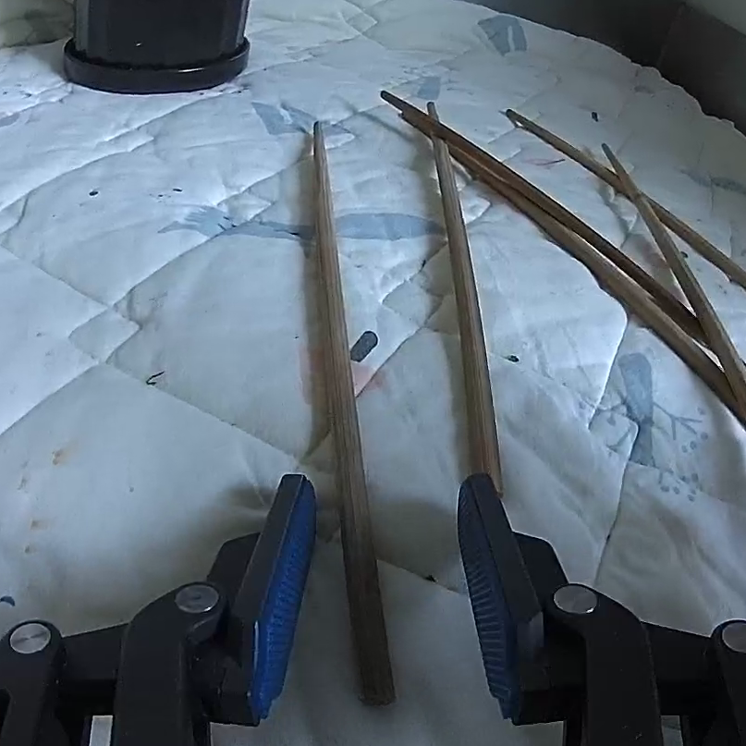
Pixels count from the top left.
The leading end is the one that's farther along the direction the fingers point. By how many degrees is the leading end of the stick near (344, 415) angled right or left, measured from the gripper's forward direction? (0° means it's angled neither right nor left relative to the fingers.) Left by 8°
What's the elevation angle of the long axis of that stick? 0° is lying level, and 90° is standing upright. 0°
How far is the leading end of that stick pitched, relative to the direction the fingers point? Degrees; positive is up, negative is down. 32
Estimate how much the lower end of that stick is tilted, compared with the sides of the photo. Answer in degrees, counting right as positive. 6
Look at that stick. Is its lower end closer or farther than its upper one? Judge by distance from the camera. Closer
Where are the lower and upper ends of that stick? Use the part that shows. (379, 705) and (318, 123)
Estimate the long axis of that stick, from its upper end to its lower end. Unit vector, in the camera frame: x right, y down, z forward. (0.11, 0.76, -0.64)
